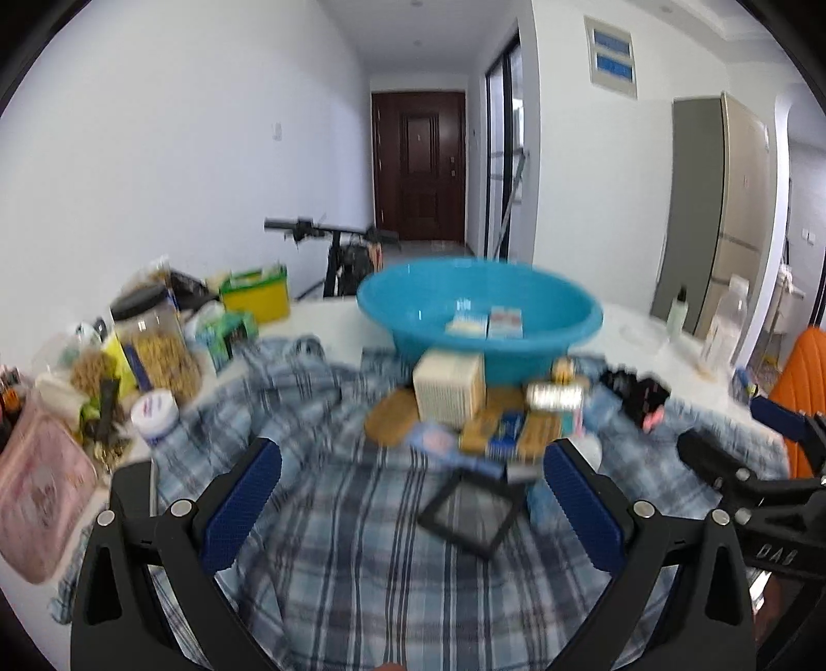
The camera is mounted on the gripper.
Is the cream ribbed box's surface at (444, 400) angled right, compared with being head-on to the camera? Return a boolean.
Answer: false
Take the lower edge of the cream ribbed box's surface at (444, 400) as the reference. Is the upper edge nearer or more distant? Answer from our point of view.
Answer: nearer
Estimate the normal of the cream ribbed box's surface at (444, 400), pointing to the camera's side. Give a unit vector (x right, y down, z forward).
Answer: x=-0.40, y=0.45, z=-0.80
